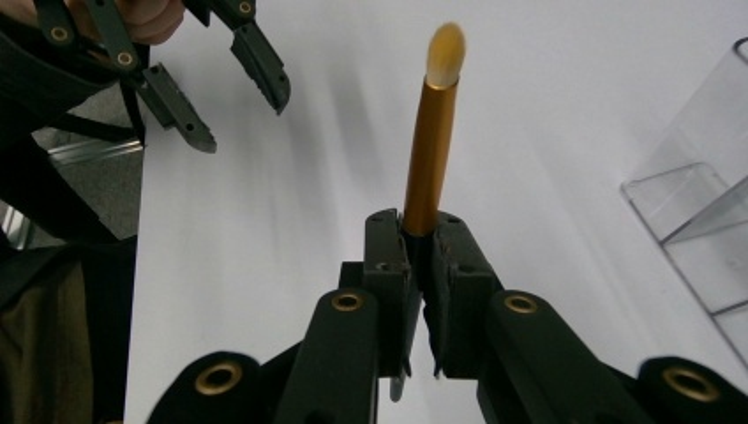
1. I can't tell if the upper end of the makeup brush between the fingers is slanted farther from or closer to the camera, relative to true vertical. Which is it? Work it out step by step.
Ends: upper [449, 23]; lower [417, 236]
Axis, lower to upper (right, down, forward): (0.08, -0.88, -0.47)
Up: (-0.12, -0.48, -0.87)
Result: Farther from the camera
